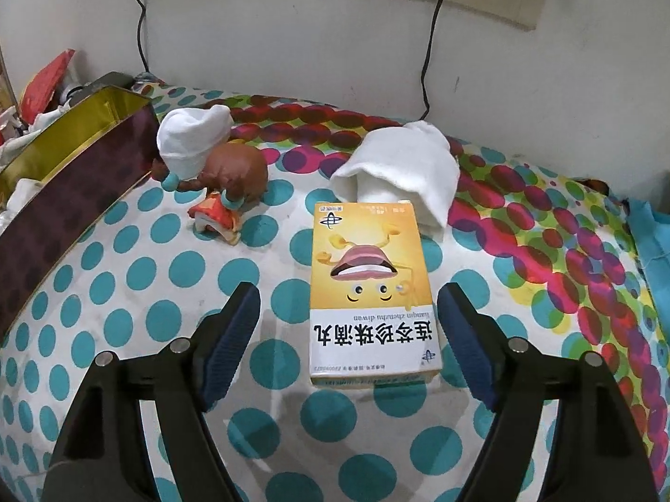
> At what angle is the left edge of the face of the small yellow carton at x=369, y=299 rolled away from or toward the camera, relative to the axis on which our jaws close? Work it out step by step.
Normal (right, down, forward): x=-0.01, y=-0.56, z=-0.83
Line between the fingertips: x=1.00, y=0.01, z=-0.04
Result: Toward by 2 degrees.
